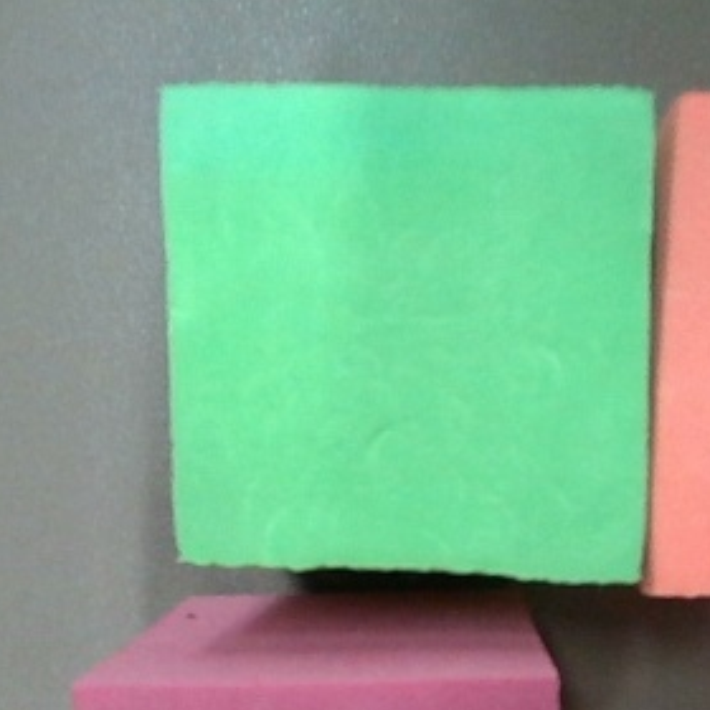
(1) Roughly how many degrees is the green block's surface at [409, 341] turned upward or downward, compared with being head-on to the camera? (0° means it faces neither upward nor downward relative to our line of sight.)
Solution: 7 deg up
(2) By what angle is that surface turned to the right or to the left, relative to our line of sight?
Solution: 4 deg left
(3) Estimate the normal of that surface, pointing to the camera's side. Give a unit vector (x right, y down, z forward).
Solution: (-0.12, -0.12, -0.99)
